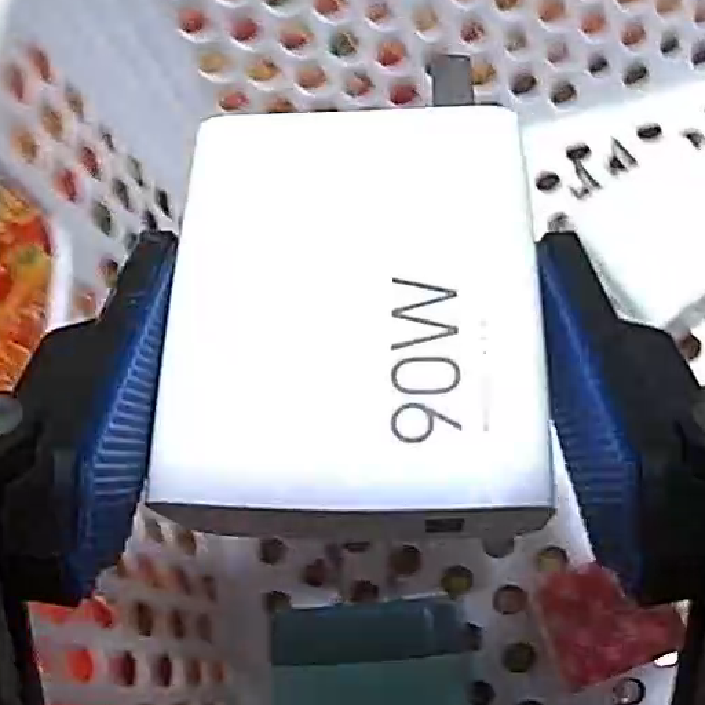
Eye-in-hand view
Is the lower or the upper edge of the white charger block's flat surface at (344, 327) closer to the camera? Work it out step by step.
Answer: Normal (right, down, forward): x=-0.06, y=-0.39, z=-0.92
Result: The lower edge
